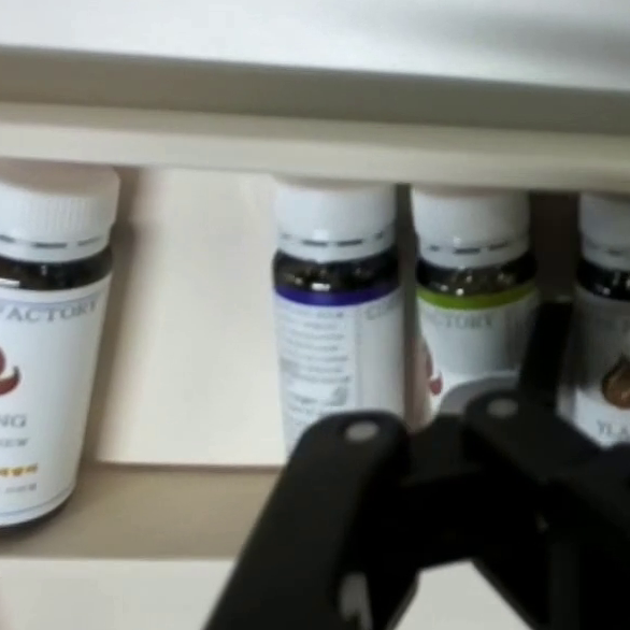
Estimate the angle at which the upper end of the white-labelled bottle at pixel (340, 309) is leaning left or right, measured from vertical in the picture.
2 degrees left.

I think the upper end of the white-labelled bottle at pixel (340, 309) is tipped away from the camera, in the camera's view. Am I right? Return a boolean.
False

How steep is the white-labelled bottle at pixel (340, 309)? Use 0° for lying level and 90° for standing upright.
3 degrees.

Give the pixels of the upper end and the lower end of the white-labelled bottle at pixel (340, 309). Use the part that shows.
(336, 177) and (344, 444)

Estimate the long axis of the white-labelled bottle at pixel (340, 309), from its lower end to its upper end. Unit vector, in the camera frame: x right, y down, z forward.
(-0.05, -0.92, -0.39)

